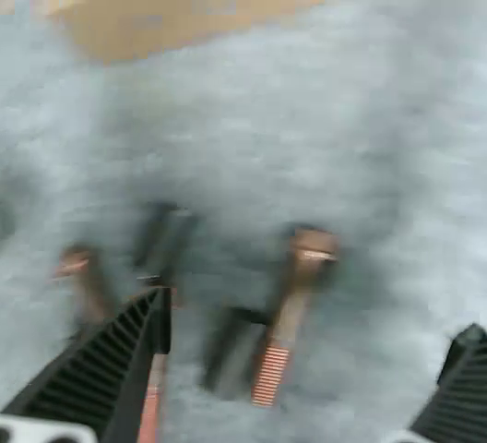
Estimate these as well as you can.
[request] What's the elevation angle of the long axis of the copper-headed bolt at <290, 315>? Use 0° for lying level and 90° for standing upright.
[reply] 4°
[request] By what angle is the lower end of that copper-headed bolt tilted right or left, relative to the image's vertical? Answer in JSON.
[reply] {"direction": "left", "degrees": 18}
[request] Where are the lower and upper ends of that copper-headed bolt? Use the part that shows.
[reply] <260, 406> and <318, 229>
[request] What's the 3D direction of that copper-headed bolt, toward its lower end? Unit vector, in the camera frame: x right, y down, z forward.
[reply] (-0.30, 0.95, 0.05)
